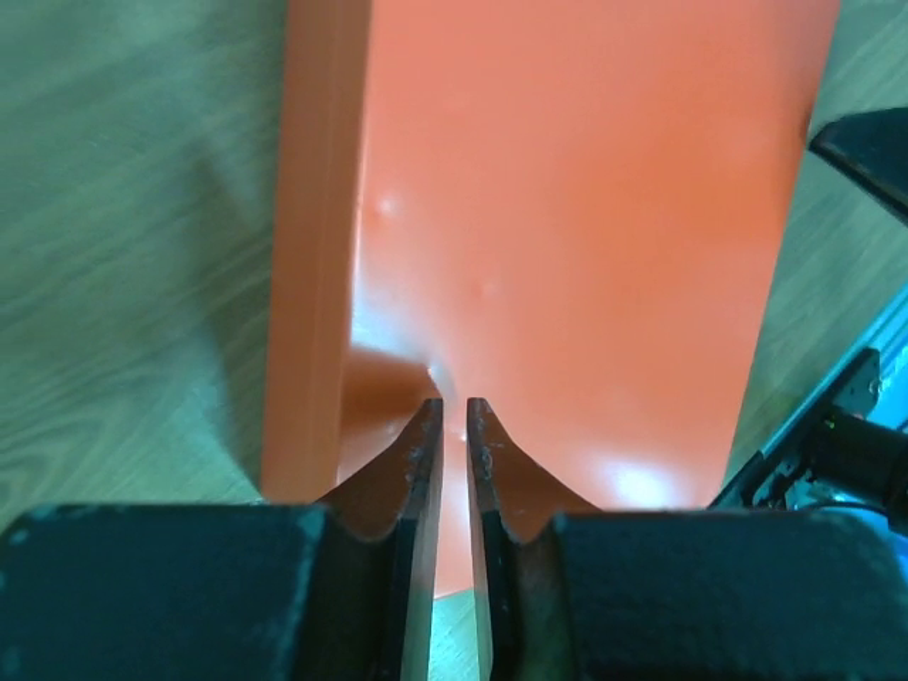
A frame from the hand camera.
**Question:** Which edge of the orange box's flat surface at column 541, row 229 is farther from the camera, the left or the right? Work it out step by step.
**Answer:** Normal (right, down, forward): [0.54, 0.23, -0.81]
Result: The right edge.

